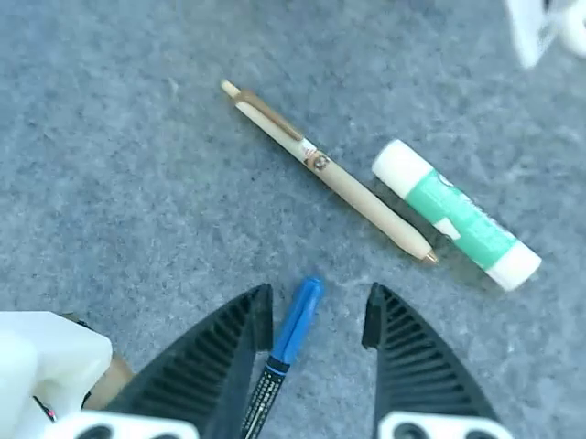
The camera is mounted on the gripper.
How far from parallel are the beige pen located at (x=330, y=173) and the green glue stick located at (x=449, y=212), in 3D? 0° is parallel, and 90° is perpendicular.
6 degrees
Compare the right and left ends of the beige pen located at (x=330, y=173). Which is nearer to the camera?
Right
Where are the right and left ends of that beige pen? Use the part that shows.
(x=436, y=262) and (x=222, y=81)
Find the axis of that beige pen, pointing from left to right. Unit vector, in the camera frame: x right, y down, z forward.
[0.72, 0.65, -0.23]
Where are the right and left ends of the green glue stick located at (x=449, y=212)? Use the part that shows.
(x=525, y=279) and (x=381, y=151)
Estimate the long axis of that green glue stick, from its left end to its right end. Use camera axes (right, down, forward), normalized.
[0.66, 0.69, -0.30]
